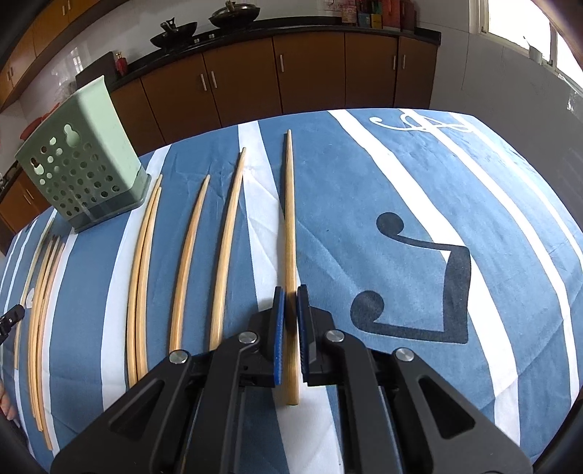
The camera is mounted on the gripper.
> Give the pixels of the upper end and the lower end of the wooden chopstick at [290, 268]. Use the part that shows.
[289, 129] and [292, 404]
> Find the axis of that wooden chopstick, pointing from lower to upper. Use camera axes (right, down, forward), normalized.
x=-0.01, y=-0.80, z=0.60
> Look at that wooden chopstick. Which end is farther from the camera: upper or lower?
upper
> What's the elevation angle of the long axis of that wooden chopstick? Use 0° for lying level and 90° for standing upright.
0°
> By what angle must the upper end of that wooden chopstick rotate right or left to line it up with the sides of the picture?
turn it right by 1°
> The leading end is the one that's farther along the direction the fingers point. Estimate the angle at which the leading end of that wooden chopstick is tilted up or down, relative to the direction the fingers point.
up by 38°
